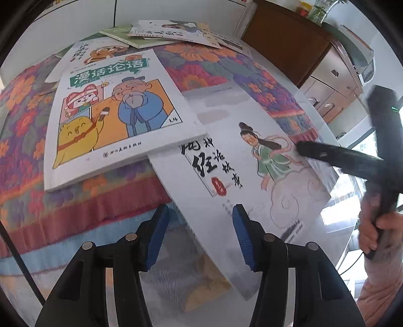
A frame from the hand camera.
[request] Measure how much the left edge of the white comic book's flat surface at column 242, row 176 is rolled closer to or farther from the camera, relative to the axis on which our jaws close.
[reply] closer by 14 deg
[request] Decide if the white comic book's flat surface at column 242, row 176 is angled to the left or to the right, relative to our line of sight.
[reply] right
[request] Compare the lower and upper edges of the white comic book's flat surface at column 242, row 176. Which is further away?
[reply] upper
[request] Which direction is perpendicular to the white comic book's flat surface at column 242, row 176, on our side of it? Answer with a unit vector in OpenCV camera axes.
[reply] [0.27, -0.45, -0.85]
